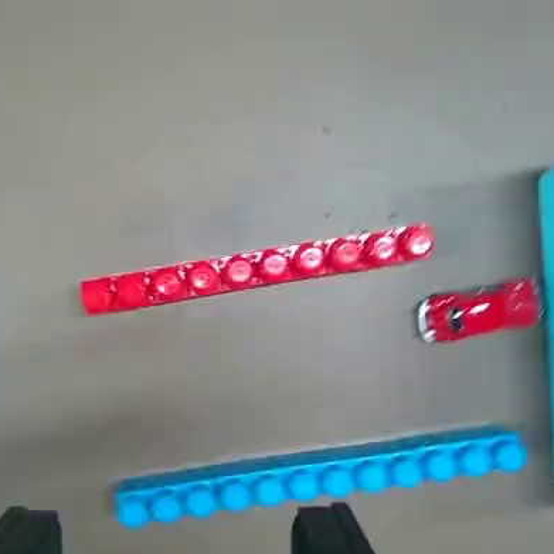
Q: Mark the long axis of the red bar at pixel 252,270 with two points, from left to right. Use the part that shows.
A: 81,301 and 433,237
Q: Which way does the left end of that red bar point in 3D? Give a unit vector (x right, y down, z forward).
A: (-0.98, 0.17, -0.11)
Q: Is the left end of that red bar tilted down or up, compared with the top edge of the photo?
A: down
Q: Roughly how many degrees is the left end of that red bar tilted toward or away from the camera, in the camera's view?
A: 4 deg toward the camera
